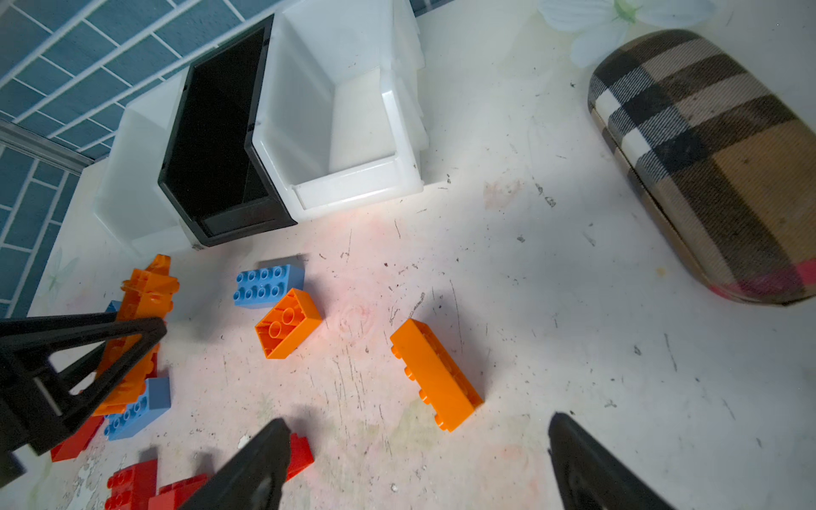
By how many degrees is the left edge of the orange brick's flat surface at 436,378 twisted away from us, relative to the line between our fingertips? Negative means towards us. 21
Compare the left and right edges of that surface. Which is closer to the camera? Right.
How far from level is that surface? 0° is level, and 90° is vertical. 3°.
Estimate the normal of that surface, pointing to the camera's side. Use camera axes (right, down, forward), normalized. (-0.37, -0.36, -0.86)
